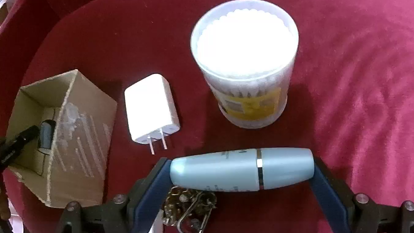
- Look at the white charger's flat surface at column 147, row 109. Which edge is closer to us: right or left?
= the right edge
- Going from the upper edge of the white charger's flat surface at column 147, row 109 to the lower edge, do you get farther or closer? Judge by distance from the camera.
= closer
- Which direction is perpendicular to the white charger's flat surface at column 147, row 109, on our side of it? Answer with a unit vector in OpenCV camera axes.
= (-0.26, -0.25, -0.93)
